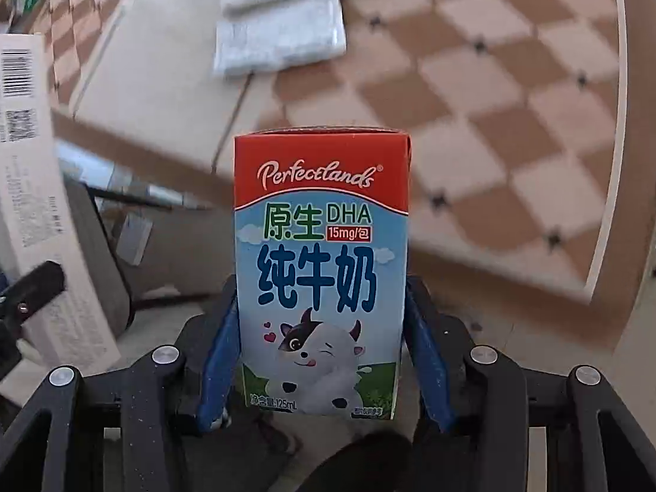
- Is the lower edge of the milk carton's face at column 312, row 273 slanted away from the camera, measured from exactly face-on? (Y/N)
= Y
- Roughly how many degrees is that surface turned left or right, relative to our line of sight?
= 8 degrees left
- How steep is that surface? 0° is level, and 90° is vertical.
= 16 degrees
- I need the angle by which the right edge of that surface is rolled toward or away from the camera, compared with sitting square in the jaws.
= 6 degrees toward
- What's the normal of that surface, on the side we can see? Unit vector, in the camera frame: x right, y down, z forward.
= x=-0.09, y=0.18, z=-0.98
